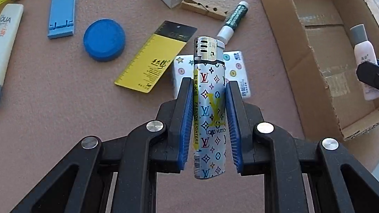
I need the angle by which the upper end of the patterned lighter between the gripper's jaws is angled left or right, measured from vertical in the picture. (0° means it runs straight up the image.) 1 deg left
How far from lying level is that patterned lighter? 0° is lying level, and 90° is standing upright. 15 deg
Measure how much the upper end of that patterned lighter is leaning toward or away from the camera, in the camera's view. 5 deg toward
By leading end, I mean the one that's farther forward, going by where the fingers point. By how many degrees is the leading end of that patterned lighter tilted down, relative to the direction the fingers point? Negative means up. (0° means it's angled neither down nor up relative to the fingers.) -58
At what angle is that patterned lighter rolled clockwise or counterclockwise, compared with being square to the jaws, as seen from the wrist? 1 deg counterclockwise
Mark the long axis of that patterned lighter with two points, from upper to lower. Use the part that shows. [207, 36] and [210, 179]
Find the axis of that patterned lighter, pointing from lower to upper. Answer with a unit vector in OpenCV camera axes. (-0.01, -1.00, -0.07)
